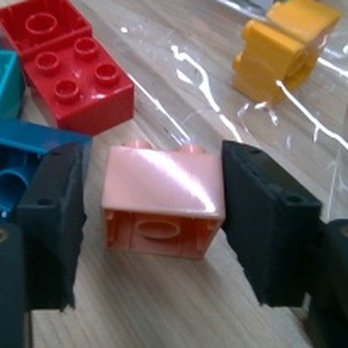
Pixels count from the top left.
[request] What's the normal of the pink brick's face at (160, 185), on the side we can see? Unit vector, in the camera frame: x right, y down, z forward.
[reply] (0.16, -0.58, -0.80)
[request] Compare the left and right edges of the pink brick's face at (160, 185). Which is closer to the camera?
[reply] Left.
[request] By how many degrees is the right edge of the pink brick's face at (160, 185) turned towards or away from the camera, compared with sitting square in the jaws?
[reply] Away by 2 degrees.
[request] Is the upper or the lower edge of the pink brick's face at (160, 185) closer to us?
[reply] Lower.
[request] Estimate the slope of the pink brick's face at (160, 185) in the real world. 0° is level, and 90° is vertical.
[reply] 6 degrees.
